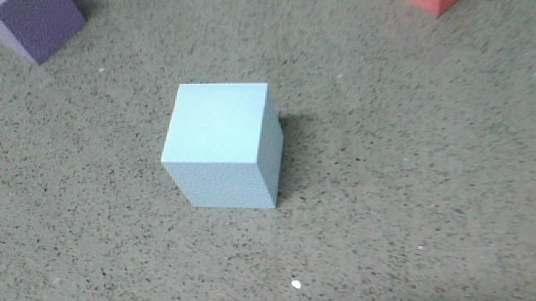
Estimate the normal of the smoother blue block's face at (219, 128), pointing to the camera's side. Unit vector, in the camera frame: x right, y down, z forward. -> x=-0.19, y=-0.57, z=-0.80
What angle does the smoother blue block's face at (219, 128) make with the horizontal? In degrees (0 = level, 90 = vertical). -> 1°
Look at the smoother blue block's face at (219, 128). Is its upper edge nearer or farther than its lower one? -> Farther
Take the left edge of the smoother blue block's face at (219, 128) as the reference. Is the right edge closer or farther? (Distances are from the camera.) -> Closer
